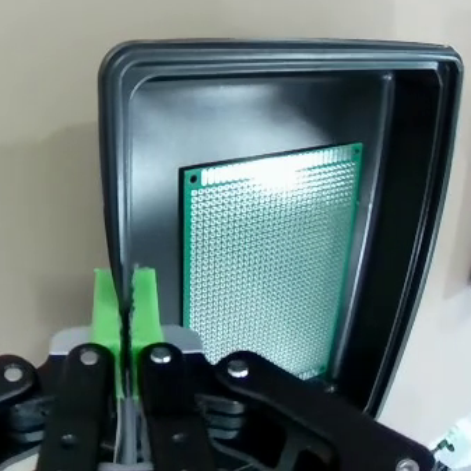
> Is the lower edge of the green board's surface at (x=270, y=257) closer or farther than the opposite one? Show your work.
Normal (right, down, forward): (0.47, 0.42, -0.78)
Result: farther
